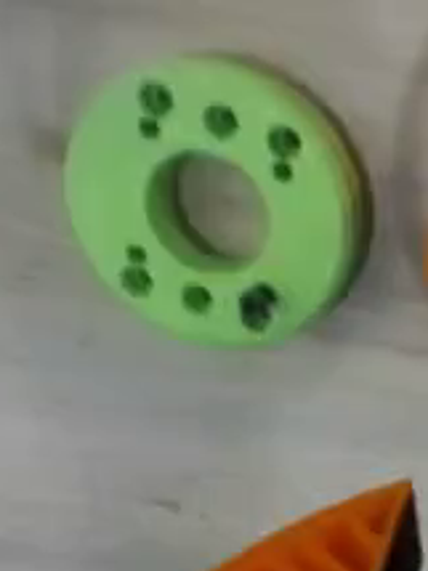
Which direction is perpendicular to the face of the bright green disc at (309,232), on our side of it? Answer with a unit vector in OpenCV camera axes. [-0.37, 0.27, -0.89]
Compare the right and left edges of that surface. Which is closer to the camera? right
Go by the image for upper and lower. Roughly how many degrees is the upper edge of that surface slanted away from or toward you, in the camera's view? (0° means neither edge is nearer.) toward by 13°
